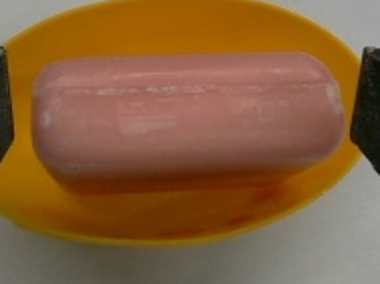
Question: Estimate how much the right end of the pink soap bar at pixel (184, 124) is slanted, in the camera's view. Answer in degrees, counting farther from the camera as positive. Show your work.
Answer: Ends: right (343, 109); left (33, 137)
Axis, left to right (right, down, forward): x=0.98, y=-0.10, z=0.16
Result: 10

